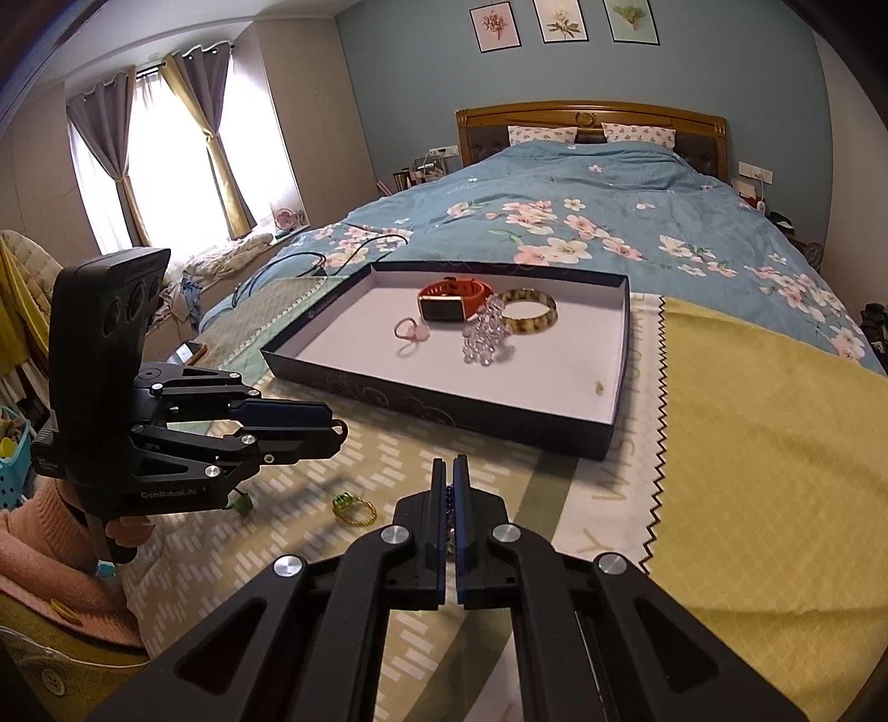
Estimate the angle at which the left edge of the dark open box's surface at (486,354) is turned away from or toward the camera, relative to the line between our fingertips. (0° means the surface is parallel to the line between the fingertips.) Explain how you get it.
Normal (right, down, forward): x=-0.18, y=-0.77, z=-0.61
Line between the fingertips: x=1.00, y=0.00, z=0.00
Result: 11 degrees away
